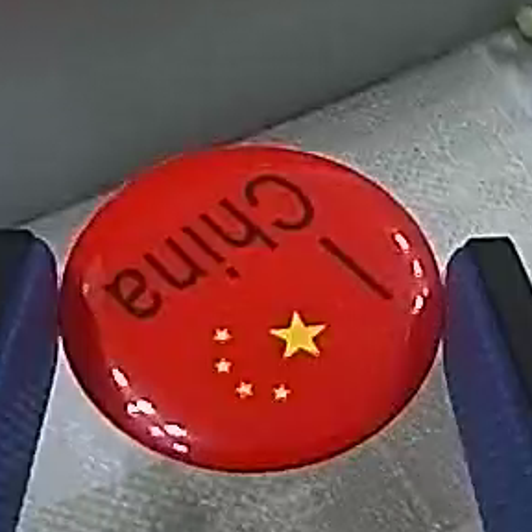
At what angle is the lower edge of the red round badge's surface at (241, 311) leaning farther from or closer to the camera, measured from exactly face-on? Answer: Closer by 25°
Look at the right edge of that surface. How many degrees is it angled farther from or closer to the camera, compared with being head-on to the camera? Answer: Closer by 1°
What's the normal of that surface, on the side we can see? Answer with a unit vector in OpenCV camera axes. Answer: [0.00, -0.46, -0.89]
